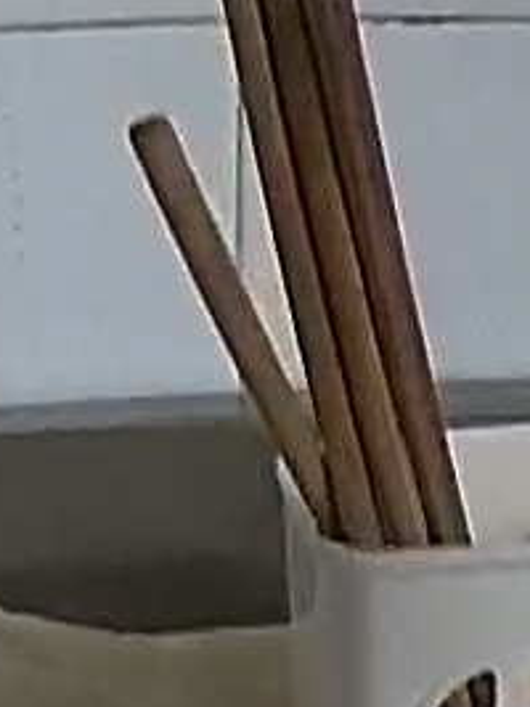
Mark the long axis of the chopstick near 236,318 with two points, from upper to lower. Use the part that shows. 144,119 and 334,516
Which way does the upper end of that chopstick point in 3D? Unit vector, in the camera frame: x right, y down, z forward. (-0.36, -0.73, -0.57)
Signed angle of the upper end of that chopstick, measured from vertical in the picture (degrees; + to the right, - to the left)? -26
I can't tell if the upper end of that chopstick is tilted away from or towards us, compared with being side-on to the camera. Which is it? Towards.
